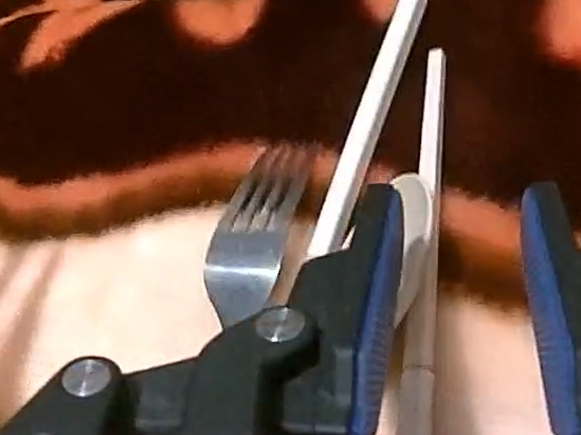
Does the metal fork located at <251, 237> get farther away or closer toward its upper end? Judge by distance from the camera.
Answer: farther away
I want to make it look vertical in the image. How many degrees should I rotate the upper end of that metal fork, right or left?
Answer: turn it left by 18°
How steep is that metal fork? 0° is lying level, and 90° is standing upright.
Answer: 3°
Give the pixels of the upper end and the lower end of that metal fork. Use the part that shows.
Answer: <281, 148> and <223, 327>
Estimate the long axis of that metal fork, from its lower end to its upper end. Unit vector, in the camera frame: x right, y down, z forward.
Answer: (0.27, -0.86, 0.43)
